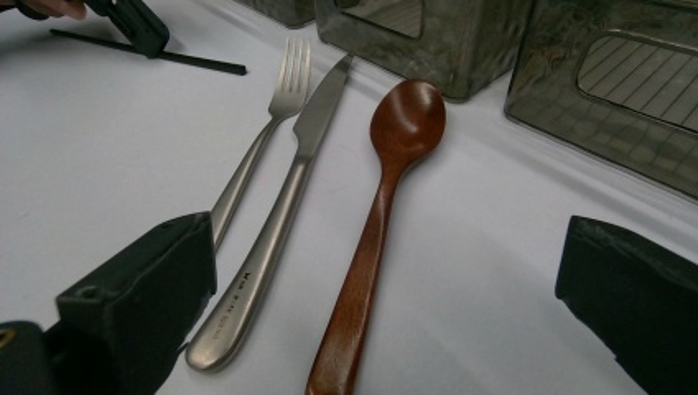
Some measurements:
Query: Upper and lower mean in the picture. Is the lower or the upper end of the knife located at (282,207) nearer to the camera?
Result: the lower end
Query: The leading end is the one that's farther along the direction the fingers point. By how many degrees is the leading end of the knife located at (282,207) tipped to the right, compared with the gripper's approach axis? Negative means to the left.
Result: 13
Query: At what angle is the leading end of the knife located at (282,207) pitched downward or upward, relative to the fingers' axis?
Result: upward by 32°
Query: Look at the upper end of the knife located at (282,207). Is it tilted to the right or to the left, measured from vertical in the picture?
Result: to the right
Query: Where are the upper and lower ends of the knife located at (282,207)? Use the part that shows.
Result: (345,52) and (213,375)
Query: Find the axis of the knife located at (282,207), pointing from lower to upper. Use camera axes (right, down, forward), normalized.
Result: [0.20, -0.75, 0.63]
